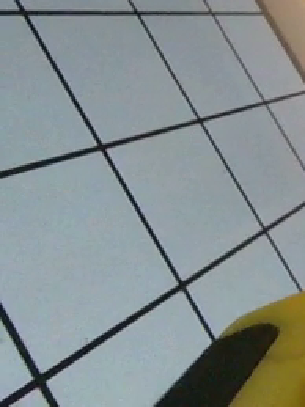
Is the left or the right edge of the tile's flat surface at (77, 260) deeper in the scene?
right
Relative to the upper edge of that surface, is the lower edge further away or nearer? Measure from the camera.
nearer
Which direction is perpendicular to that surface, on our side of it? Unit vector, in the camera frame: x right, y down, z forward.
(0.64, -0.44, -0.64)
